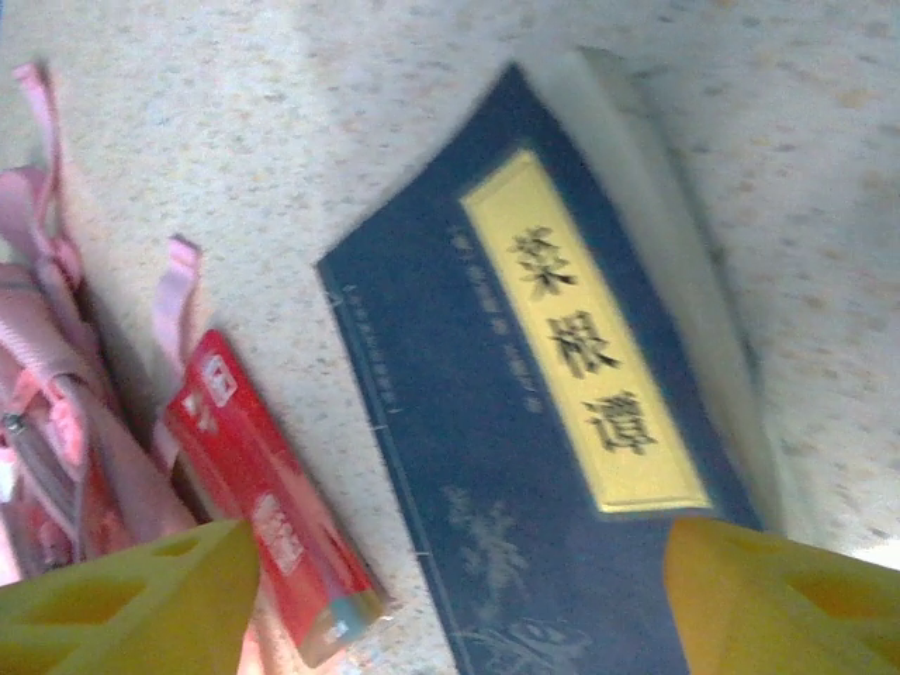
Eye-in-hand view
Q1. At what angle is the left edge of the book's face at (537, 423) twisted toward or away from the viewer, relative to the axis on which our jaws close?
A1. 42° away.

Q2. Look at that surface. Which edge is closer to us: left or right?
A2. Right.

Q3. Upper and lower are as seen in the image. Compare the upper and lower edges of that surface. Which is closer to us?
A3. Upper.

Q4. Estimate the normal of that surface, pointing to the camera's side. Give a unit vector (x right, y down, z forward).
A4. x=-0.68, y=0.26, z=-0.68

